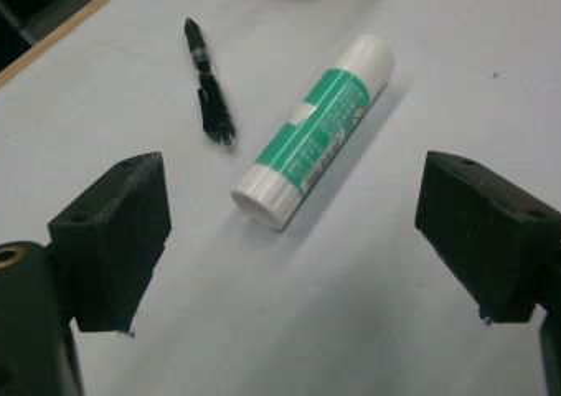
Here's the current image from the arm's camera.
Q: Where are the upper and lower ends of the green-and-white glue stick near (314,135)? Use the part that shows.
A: (384,43) and (251,217)
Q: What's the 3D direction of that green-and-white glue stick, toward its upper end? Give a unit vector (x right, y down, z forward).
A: (0.57, -0.76, 0.30)
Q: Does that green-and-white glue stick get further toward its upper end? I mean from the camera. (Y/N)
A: Y
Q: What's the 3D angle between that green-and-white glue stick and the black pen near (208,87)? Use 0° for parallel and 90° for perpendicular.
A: 53 degrees
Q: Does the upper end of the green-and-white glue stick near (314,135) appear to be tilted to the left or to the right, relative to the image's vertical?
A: right
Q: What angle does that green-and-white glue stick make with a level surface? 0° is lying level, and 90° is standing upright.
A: 0 degrees
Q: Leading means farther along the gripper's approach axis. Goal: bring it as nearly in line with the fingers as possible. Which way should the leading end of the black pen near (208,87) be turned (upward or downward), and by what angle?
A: turn it 35 degrees down
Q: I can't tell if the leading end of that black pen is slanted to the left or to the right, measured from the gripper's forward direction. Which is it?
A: left
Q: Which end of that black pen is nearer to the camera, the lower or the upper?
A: lower
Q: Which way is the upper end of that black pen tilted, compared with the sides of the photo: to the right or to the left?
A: left
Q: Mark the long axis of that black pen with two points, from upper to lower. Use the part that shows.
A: (191,18) and (224,149)
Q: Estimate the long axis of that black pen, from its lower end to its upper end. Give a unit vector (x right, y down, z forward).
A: (-0.27, -0.76, 0.59)
